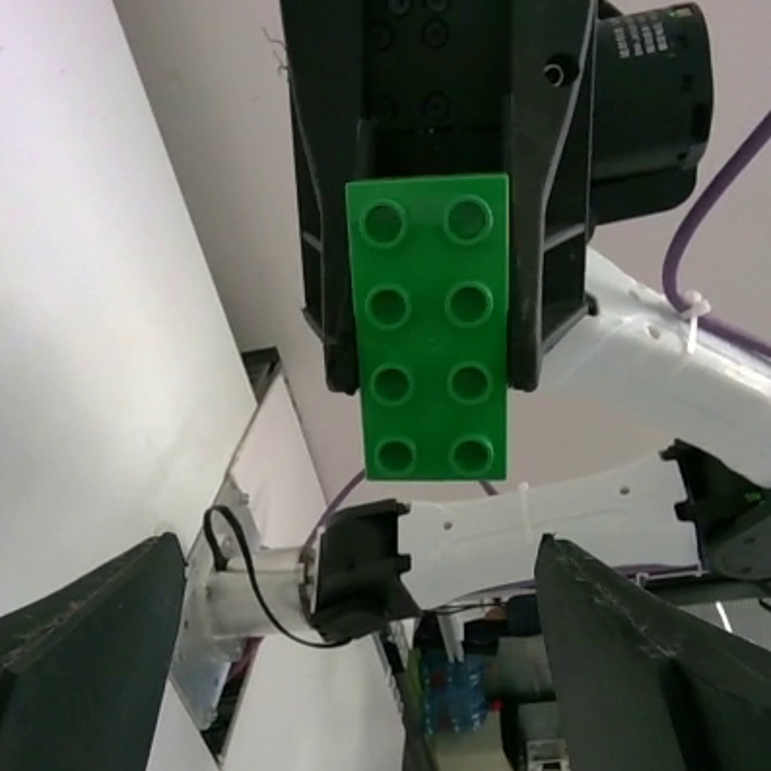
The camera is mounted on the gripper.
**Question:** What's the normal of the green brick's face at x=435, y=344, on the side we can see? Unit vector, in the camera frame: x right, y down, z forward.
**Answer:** (-0.07, 0.28, -0.96)

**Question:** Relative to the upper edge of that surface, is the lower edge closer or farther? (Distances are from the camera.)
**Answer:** farther

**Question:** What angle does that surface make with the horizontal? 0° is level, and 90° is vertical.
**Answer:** 86 degrees

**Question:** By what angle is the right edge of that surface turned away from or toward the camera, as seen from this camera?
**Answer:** 0 degrees

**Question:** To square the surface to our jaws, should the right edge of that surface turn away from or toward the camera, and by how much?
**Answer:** turn it 4 degrees away from the camera

